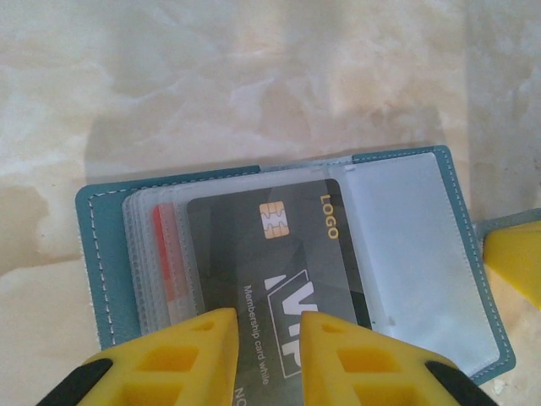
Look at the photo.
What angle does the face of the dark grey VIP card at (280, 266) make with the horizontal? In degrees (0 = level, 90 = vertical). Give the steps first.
Normal (right, down, forward): [0.38, -0.13, -0.91]
Up: [0.41, -0.19, -0.89]
Result: 4°
